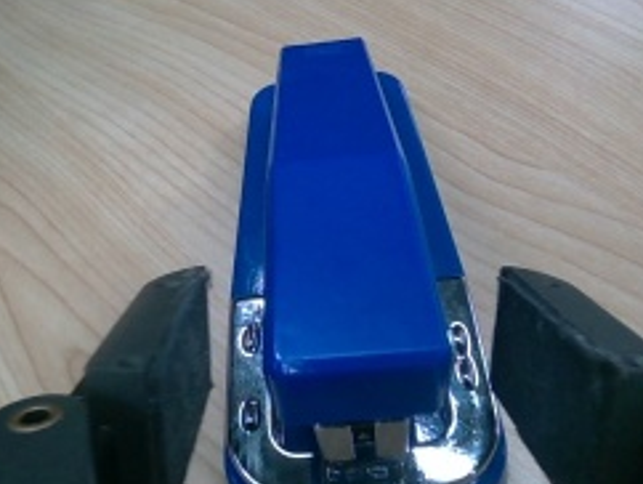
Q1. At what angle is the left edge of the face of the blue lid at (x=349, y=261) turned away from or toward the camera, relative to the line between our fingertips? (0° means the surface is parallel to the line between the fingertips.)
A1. 7 deg away from the camera.

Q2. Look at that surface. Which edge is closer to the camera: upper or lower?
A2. The lower edge.

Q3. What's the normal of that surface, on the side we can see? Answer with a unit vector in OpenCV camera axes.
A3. [-0.09, -0.67, -0.74]

